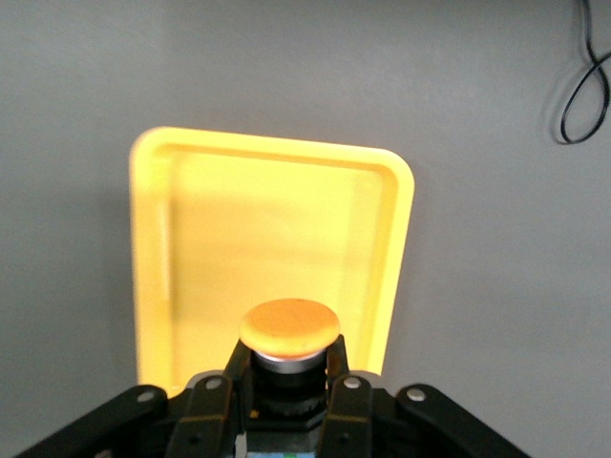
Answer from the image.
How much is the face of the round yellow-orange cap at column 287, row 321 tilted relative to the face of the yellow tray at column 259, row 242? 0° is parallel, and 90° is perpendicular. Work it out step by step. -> Normal (right, down, forward): [-0.05, -0.94, -0.34]
Other normal: [-0.01, 0.27, -0.96]
Result: 86 degrees
